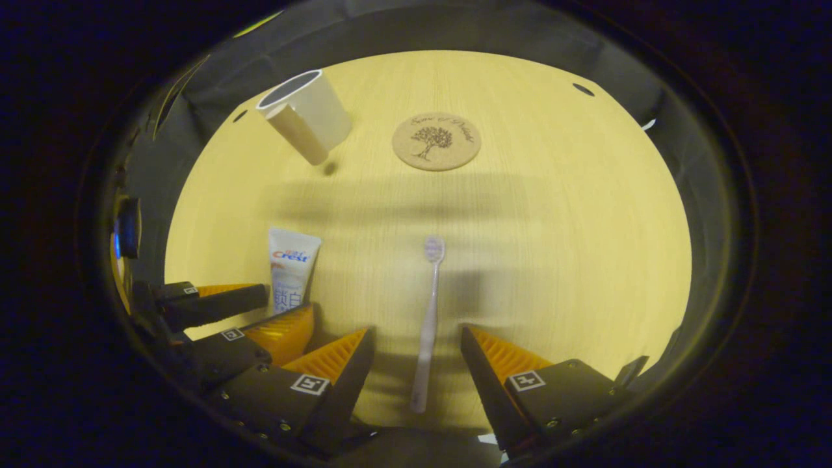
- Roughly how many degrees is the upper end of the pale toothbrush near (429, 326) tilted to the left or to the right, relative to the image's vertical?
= Right by 7 degrees
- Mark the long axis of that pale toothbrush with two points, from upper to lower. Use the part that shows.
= (438, 237) and (416, 413)
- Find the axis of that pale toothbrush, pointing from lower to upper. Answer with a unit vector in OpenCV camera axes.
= [0.10, -0.96, 0.27]
